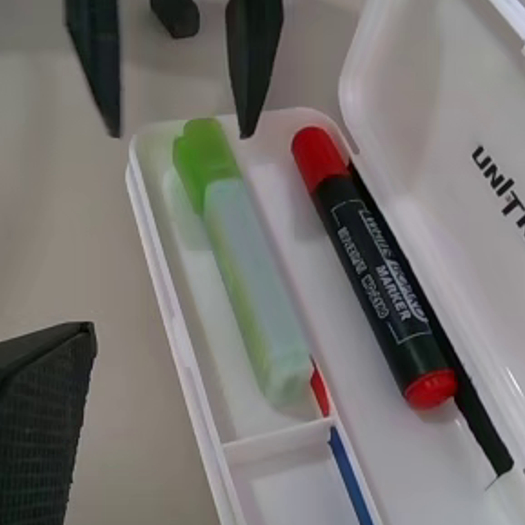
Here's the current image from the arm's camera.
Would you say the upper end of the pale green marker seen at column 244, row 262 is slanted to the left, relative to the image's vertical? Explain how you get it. Ends: upper column 190, row 121; lower column 298, row 400
Result: yes
